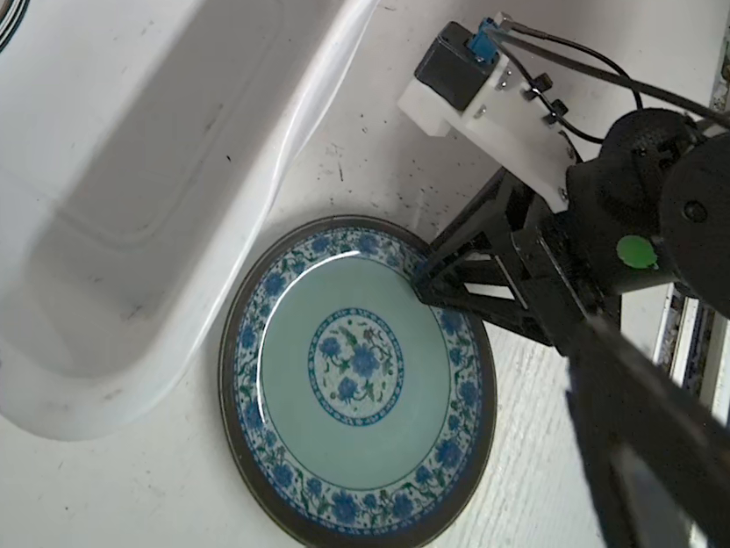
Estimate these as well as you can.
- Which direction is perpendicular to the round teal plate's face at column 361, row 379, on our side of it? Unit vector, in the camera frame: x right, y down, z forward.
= [0.19, -0.09, -0.98]
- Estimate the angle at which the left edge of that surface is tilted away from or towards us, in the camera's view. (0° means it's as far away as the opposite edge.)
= 10° towards
